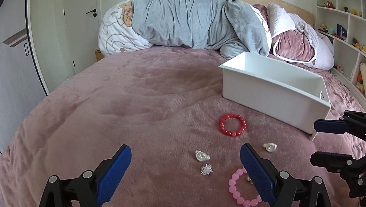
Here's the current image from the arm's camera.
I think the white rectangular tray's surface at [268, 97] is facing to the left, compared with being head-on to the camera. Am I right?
yes
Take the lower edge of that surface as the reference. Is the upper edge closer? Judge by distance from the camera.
yes
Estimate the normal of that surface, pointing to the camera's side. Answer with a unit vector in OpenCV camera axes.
(-0.68, 0.55, -0.48)
